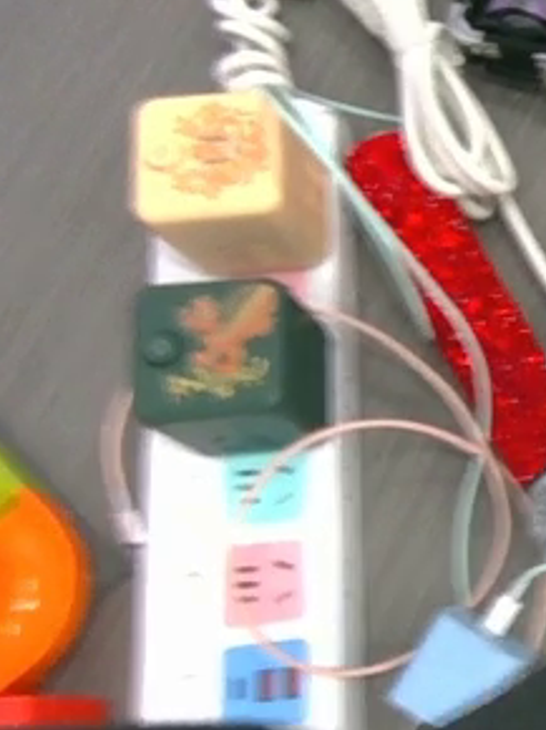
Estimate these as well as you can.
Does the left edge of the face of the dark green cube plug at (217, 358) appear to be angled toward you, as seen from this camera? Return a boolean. False
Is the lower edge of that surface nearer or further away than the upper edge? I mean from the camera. Nearer
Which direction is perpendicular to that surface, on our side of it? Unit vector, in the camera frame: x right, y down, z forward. (-0.36, -0.30, -0.88)
